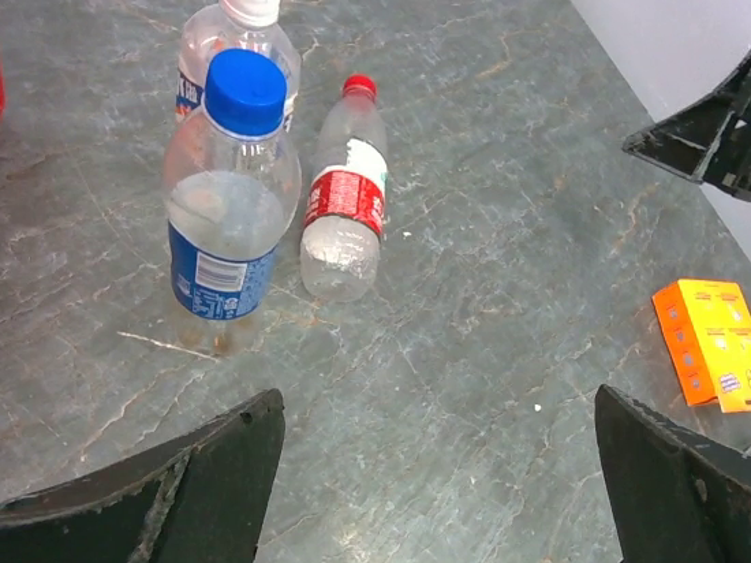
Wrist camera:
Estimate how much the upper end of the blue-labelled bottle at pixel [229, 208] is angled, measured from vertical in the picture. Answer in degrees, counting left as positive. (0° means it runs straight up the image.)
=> -8
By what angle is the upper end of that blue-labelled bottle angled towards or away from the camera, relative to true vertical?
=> Away by 6°.
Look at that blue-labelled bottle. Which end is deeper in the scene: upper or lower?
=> Lower.
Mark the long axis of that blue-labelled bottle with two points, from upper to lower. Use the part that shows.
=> [251, 52] and [210, 353]
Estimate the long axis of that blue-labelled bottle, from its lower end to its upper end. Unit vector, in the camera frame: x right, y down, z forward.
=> [0.30, -0.57, -0.77]
